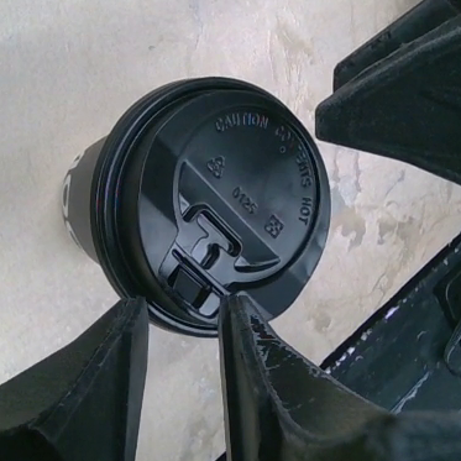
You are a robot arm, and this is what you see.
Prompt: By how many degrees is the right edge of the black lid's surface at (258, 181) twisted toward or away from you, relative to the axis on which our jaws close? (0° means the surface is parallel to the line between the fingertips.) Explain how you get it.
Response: Normal (right, down, forward): [0.56, 0.07, -0.83]
Line between the fingertips: [1.00, 0.00, 0.04]
Result: 32 degrees away

